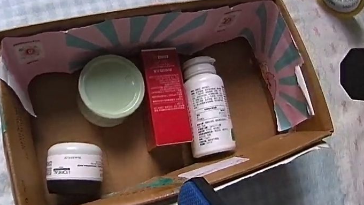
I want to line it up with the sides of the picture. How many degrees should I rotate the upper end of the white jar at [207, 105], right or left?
turn it right by 9 degrees

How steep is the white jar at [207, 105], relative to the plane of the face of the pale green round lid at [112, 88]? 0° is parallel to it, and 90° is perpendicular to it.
2 degrees

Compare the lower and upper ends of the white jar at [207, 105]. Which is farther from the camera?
upper

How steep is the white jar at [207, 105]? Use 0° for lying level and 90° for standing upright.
3 degrees

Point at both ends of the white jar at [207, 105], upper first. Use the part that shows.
[198, 56] and [214, 154]

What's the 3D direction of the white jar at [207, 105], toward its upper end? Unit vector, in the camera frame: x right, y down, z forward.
x=-0.14, y=-0.95, z=0.29

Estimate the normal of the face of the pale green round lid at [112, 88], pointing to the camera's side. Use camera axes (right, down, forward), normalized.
x=0.34, y=-0.29, z=-0.89

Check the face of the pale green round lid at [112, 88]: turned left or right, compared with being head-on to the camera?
right

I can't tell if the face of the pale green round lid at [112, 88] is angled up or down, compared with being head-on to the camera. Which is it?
up

